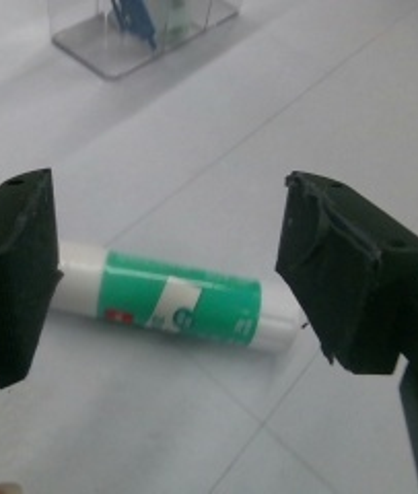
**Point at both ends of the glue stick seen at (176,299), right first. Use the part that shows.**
(305,324) and (53,274)

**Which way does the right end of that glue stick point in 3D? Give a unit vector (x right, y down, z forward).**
[0.97, 0.19, 0.12]

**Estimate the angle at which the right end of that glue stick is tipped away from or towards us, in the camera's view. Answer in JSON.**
{"direction": "away", "degrees": 4}

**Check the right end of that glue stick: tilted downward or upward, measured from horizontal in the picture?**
Down.

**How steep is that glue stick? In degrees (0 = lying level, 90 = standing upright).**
0 degrees.

